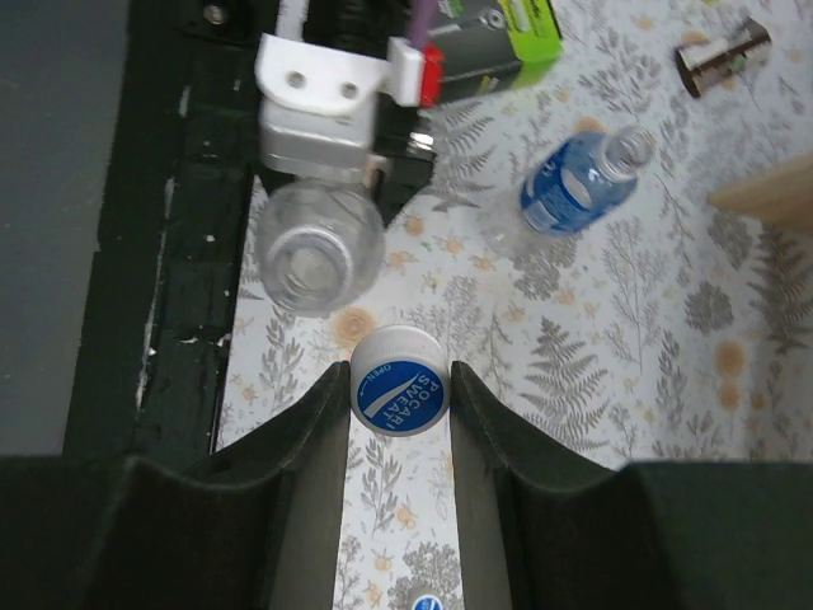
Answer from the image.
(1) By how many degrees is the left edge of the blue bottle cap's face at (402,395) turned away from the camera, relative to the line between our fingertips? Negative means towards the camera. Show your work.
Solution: Normal (right, down, forward): x=0.01, y=0.40, z=-0.92
Line between the fingertips: x=1.00, y=0.00, z=-0.01
Result: -1
